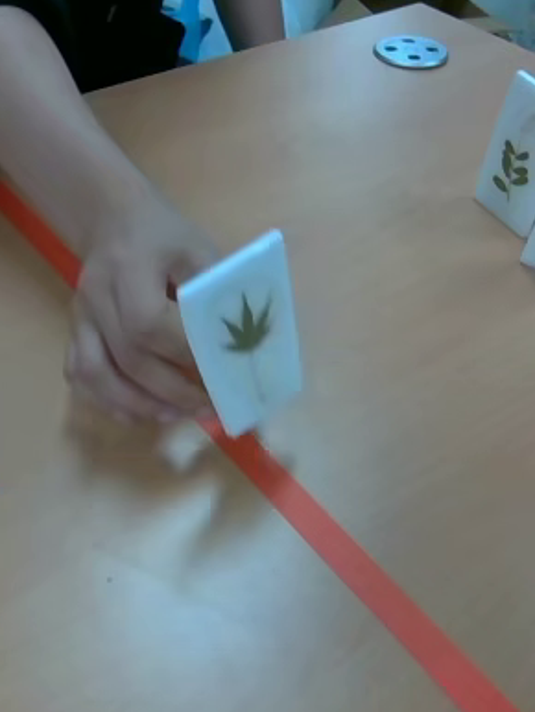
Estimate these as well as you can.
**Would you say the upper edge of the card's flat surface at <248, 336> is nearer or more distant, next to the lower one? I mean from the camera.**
nearer

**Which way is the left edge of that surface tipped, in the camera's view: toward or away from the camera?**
toward

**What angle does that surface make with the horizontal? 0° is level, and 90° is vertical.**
81°

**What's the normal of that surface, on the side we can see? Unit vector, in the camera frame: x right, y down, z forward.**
[0.66, 0.45, -0.60]

